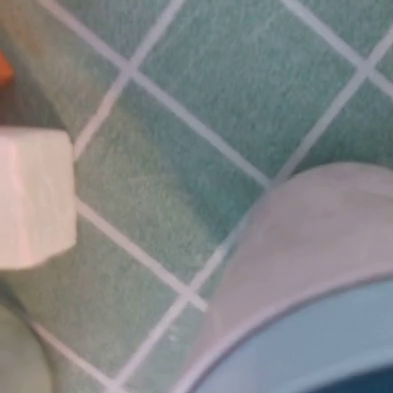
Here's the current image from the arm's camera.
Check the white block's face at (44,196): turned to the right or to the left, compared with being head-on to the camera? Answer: Right
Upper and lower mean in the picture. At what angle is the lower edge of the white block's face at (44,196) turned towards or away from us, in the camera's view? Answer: 6° away
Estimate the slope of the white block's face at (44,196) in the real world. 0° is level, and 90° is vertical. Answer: 88°
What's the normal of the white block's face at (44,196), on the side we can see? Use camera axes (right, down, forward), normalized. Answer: [0.96, 0.06, -0.29]
